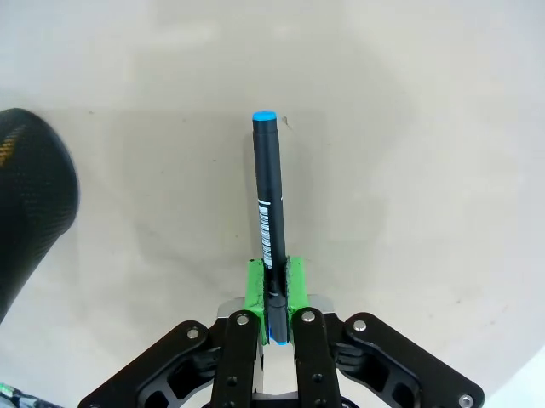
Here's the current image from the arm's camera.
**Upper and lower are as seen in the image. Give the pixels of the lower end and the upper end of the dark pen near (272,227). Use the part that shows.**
(278,344) and (265,111)

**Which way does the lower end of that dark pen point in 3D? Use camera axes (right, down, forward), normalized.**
[0.05, 0.91, 0.40]

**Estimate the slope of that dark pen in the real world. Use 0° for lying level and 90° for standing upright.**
6°

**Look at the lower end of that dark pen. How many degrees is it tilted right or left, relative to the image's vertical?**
3° right

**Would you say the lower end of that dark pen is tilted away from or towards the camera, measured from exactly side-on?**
away from the camera

